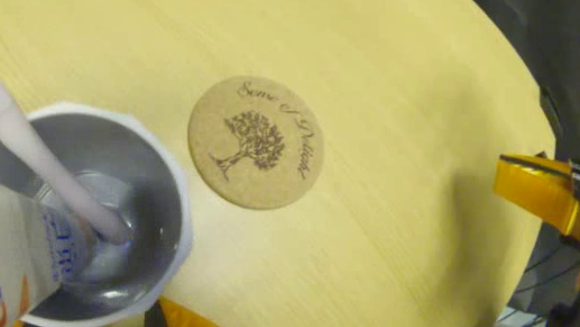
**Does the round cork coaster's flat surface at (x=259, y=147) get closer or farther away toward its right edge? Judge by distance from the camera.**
farther away

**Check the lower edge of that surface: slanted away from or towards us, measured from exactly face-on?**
towards

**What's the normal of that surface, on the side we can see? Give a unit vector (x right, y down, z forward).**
x=0.42, y=-0.26, z=-0.87

